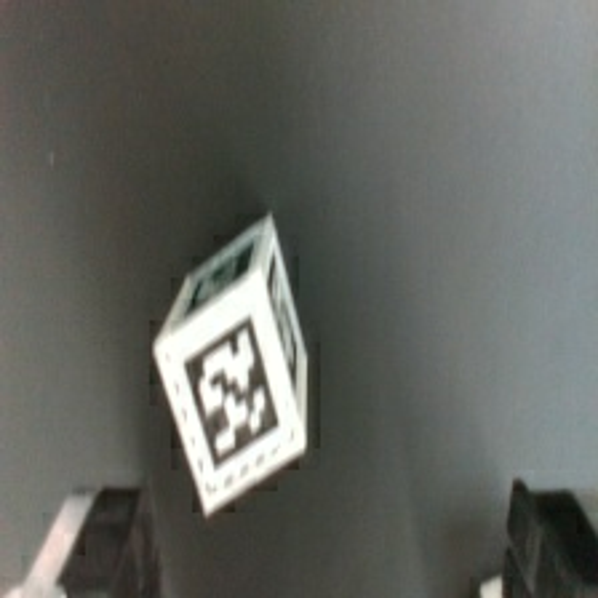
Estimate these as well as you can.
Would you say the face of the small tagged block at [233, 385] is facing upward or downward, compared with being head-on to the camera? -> down
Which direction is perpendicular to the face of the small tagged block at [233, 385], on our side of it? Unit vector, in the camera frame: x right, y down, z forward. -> [-0.01, 0.33, -0.94]
